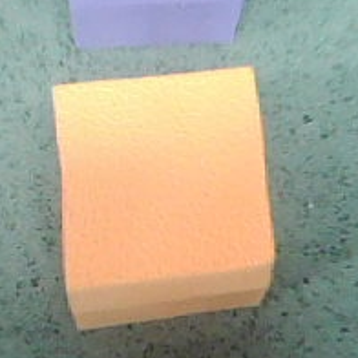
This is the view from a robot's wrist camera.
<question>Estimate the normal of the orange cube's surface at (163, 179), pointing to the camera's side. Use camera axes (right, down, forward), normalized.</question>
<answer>x=0.03, y=-0.28, z=-0.96</answer>
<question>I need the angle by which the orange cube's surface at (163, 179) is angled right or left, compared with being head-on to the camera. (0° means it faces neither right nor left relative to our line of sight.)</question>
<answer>Right by 1 degree</answer>
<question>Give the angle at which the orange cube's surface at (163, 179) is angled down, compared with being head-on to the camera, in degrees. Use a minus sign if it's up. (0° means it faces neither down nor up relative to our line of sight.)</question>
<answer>-16</answer>
